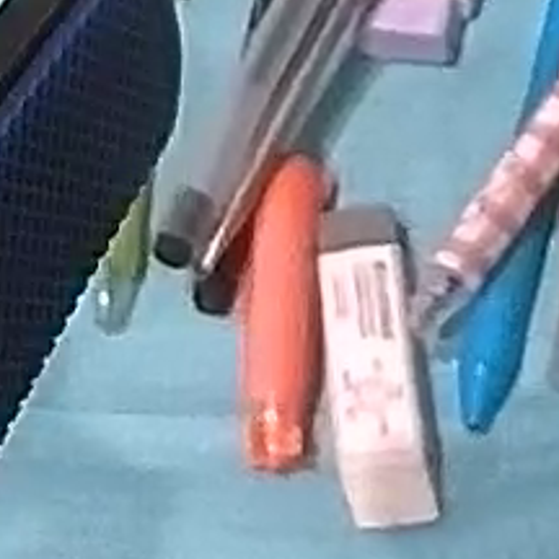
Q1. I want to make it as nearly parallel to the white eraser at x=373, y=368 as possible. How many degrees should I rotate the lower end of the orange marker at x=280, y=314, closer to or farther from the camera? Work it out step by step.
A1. Ends: lower x=274, y=473; upper x=289, y=154
Axis, upper to lower (right, down, forward): x=-0.08, y=0.91, z=-0.40
Other ends: lower x=394, y=527; upper x=355, y=207
Other axis, upper to lower: x=0.03, y=0.87, z=-0.50
Result: turn it 7° closer to the camera

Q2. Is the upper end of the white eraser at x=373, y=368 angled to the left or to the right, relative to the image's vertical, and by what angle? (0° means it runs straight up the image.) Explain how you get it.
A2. Ends: upper x=355, y=207; lower x=394, y=527
Result: 7° left

